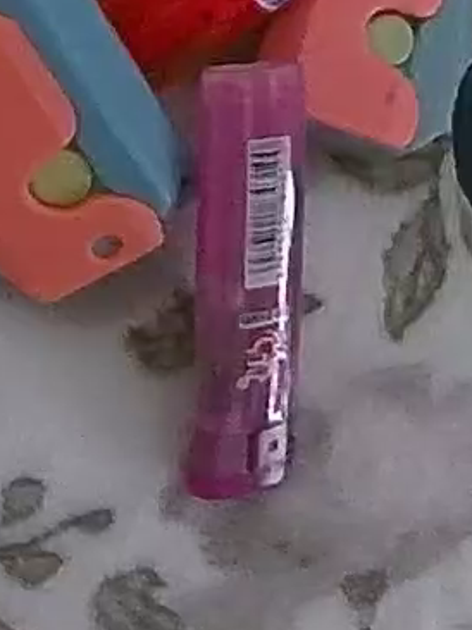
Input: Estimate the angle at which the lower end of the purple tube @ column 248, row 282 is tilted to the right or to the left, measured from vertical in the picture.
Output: 1 degree left
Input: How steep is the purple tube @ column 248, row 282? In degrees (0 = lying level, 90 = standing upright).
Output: 17 degrees
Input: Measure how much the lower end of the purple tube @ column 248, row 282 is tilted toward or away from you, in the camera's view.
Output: 18 degrees away
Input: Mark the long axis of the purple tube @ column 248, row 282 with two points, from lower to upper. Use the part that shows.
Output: column 239, row 499 and column 249, row 63
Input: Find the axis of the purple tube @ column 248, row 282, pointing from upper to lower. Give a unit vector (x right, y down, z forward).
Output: (0.00, 0.95, 0.32)
